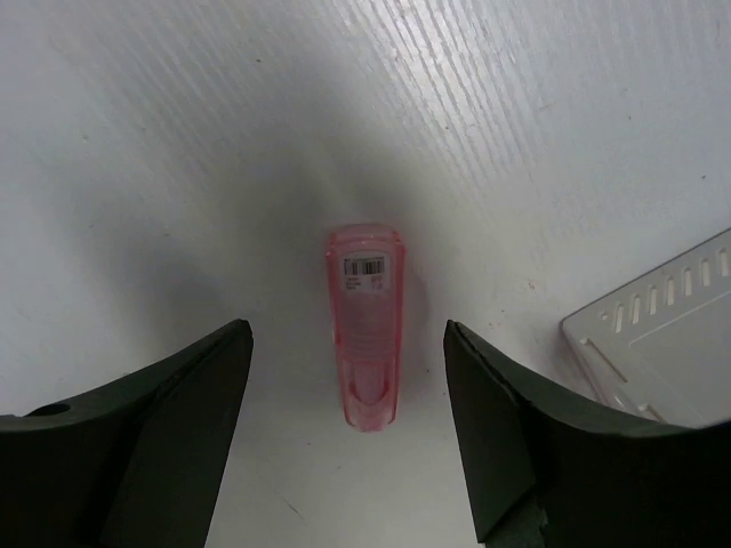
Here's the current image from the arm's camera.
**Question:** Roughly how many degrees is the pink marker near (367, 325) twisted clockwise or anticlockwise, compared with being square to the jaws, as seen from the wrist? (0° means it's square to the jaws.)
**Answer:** anticlockwise by 1°

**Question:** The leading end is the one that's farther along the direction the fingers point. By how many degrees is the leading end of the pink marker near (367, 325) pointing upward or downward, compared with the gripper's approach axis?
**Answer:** up by 65°

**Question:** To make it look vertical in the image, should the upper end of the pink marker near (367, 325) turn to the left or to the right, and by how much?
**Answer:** turn it right by 1°

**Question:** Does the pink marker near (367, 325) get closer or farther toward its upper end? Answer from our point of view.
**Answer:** closer

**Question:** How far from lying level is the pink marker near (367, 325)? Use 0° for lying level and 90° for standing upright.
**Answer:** 2°

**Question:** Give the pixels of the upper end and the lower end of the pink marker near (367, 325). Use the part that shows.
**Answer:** (365, 224) and (368, 431)

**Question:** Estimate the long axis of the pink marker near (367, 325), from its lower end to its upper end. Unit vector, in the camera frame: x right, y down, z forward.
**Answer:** x=-0.01, y=-0.91, z=-0.42

